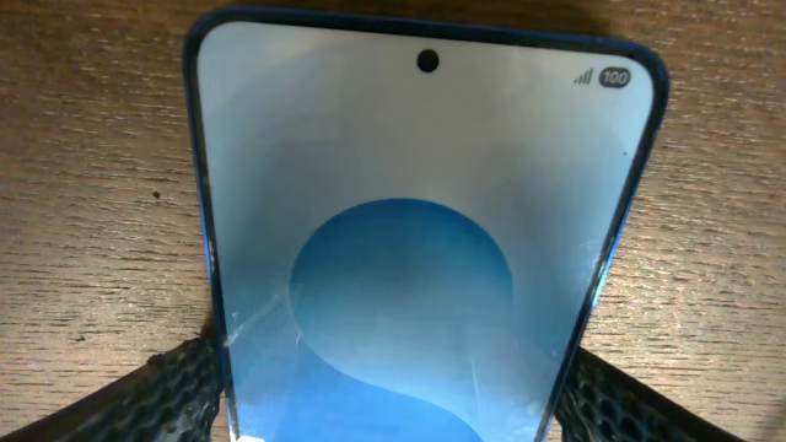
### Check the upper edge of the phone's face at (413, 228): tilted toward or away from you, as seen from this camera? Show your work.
Normal (right, down, forward): x=-0.03, y=0.43, z=-0.90
Result: toward me

